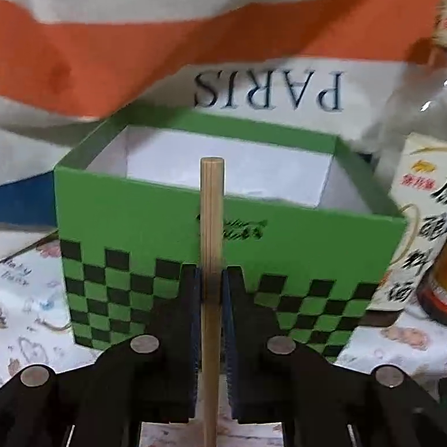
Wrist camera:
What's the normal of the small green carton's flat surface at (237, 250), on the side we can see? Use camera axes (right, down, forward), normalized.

(-0.03, 0.53, -0.85)

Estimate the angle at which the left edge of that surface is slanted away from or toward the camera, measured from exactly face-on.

0 degrees

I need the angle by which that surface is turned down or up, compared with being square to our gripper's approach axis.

10 degrees down

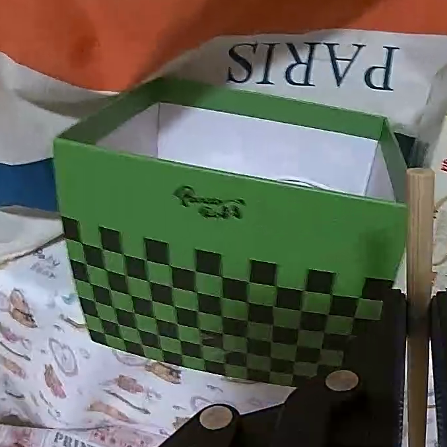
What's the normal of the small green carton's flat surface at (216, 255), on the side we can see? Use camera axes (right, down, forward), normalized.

(-0.25, 0.51, -0.82)

